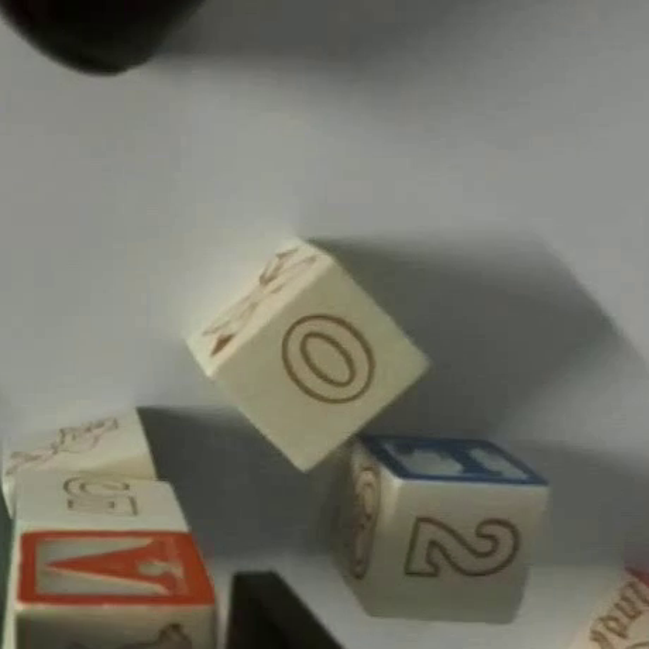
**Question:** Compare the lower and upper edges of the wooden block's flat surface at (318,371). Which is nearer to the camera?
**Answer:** upper

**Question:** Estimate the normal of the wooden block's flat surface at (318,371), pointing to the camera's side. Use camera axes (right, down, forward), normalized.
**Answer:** x=0.24, y=0.21, z=-0.95

